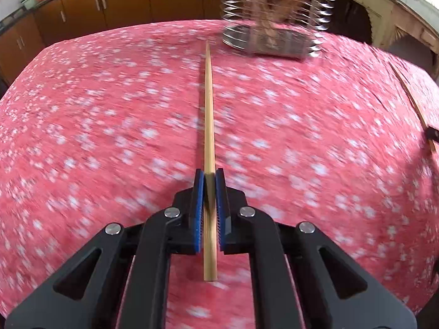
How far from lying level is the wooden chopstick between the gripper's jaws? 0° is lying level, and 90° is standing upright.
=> 1 degree.
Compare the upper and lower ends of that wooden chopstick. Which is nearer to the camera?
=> Lower.
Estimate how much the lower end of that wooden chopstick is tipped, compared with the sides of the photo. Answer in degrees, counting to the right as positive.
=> 1
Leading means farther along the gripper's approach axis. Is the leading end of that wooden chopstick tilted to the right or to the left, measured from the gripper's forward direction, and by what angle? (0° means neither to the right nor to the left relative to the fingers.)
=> 1 degree left.
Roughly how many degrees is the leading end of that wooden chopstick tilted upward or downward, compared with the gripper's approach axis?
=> 34 degrees up.
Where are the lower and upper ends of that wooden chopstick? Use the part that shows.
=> (211, 280) and (208, 41)
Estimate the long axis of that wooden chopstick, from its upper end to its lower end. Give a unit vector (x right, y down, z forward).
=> [0.04, 0.87, -0.48]
